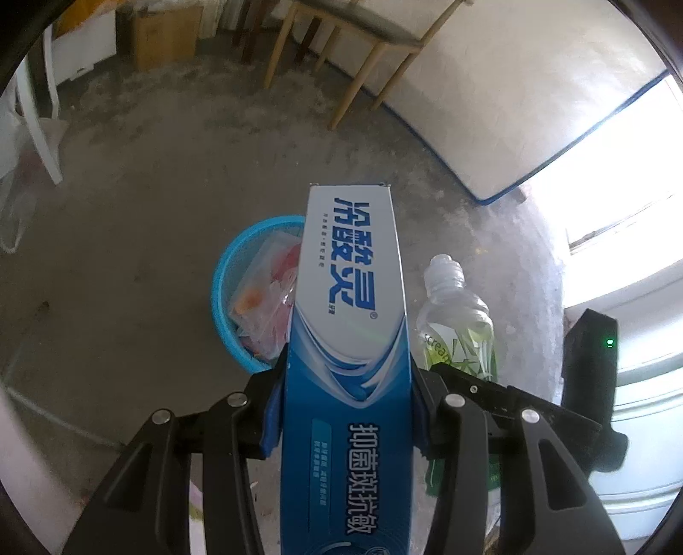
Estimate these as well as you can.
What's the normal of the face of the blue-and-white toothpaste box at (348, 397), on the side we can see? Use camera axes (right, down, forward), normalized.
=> [0.02, -0.61, -0.79]
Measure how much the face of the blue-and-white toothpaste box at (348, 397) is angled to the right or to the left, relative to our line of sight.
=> 2 degrees to the right.
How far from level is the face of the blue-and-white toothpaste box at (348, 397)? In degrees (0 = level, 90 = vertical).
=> 28 degrees.
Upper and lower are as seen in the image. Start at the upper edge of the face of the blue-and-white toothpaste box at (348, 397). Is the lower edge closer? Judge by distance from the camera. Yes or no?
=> Yes.
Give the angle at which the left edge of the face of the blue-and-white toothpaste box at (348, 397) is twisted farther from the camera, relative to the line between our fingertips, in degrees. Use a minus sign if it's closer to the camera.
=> 0
